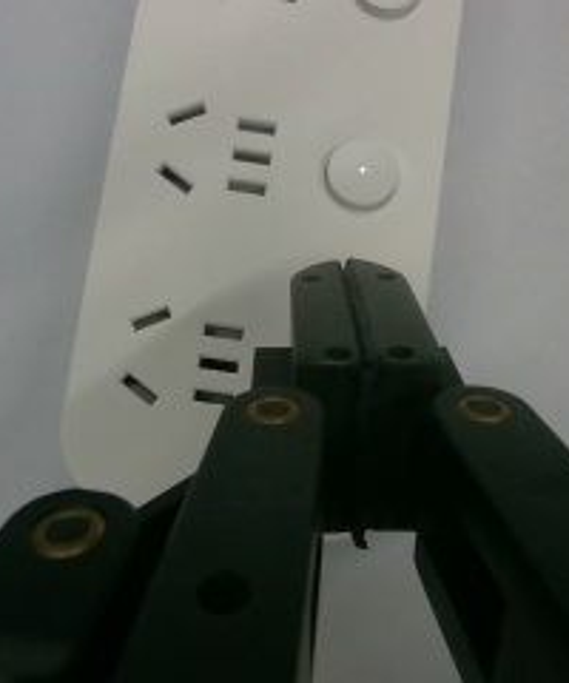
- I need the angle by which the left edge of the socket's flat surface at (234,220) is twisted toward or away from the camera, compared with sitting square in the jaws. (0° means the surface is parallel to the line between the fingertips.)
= Toward by 1°
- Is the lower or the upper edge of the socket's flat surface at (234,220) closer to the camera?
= Lower
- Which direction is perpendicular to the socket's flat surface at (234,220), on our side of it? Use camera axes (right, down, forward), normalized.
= (0.00, -0.09, -1.00)
